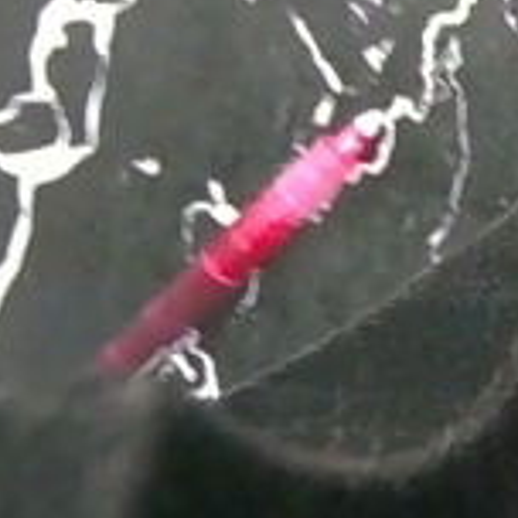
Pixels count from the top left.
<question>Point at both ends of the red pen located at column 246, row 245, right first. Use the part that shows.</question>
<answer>column 372, row 124 and column 110, row 376</answer>
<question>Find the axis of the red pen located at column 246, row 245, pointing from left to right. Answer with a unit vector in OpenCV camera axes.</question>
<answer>[0.66, -0.65, -0.38]</answer>
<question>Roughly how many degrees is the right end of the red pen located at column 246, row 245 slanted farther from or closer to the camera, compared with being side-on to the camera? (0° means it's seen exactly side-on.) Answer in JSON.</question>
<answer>{"direction": "closer", "degrees": 23}</answer>
